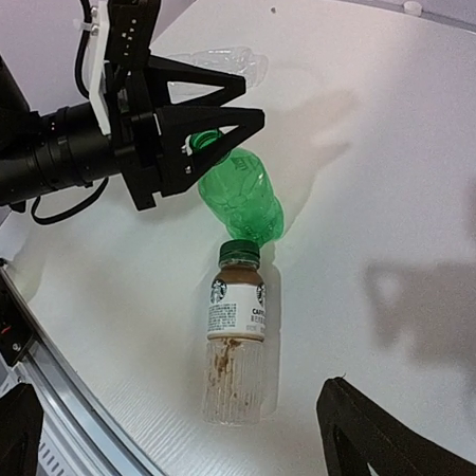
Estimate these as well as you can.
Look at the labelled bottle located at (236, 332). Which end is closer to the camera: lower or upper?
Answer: Lower.
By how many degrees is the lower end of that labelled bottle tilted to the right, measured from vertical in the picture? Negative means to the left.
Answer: -1
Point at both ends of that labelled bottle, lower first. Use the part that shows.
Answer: (233, 424) and (236, 240)
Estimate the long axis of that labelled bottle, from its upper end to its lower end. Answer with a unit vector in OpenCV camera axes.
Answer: (0.01, 0.90, -0.43)
